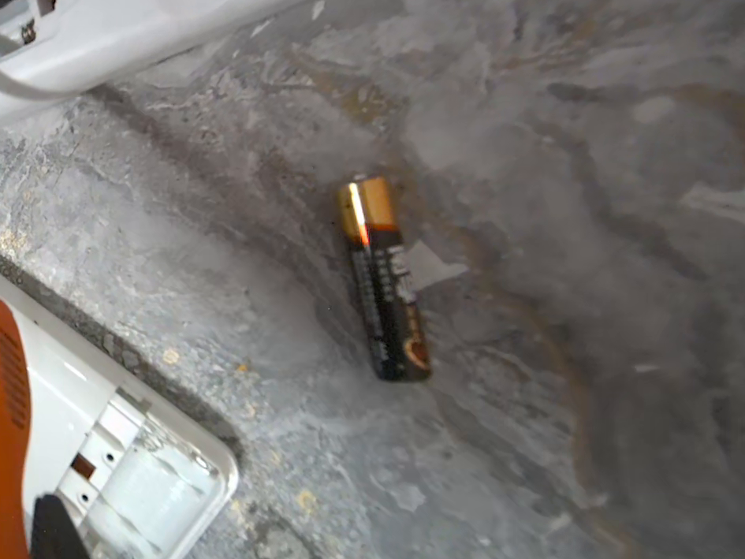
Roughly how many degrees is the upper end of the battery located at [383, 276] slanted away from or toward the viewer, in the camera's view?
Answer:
9 deg toward the viewer
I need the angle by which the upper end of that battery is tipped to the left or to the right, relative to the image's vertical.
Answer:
15 deg to the left
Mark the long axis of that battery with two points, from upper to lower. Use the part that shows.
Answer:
[357, 178] and [411, 381]
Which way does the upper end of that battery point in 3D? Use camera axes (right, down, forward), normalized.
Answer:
x=-0.19, y=-0.97, z=-0.15
